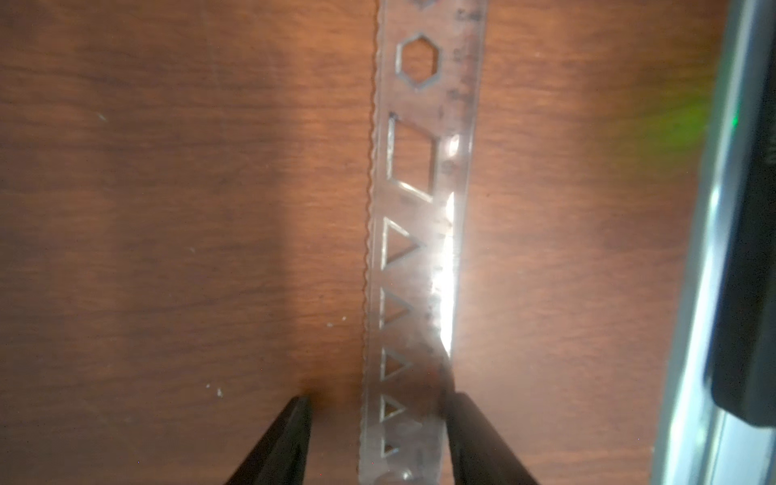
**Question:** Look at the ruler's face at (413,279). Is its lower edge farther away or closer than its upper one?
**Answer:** farther away

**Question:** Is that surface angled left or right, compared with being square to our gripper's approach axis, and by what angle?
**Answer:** 2° right

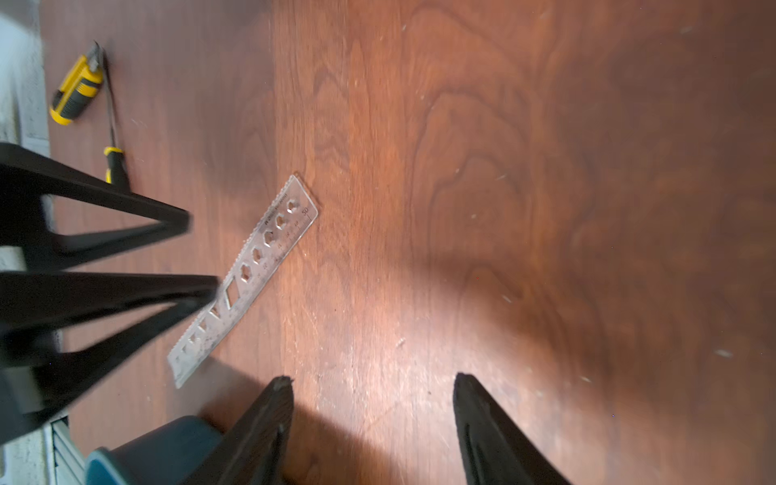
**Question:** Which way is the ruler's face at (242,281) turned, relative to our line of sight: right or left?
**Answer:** left

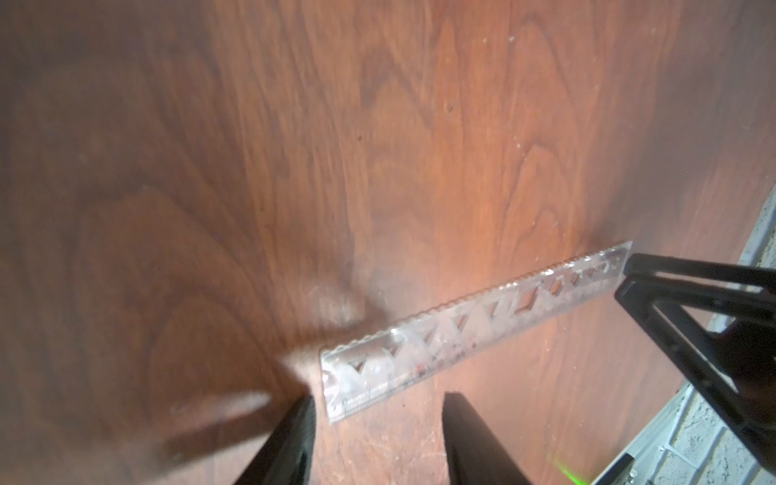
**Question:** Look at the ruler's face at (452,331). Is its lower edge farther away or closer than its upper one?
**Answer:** farther away

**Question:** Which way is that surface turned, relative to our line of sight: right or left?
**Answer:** right

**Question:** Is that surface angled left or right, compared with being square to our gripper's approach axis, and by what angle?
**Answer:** 27° right

